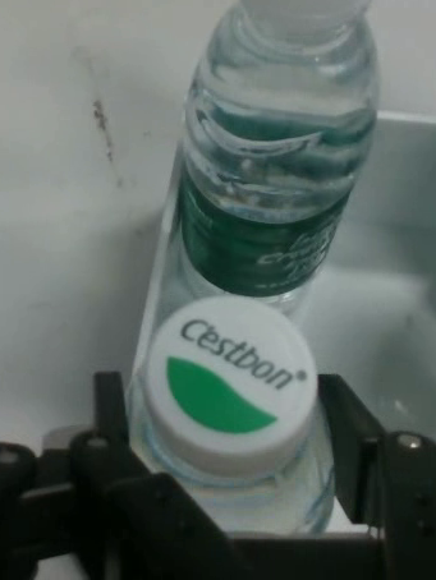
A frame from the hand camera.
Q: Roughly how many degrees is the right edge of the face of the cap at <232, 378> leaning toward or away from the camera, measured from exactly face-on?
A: Away by 1 deg
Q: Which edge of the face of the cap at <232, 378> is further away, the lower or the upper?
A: Upper
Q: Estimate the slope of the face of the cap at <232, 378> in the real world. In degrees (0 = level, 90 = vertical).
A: 12 deg
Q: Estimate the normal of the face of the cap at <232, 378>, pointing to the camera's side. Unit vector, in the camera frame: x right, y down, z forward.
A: (0.00, -0.58, -0.81)
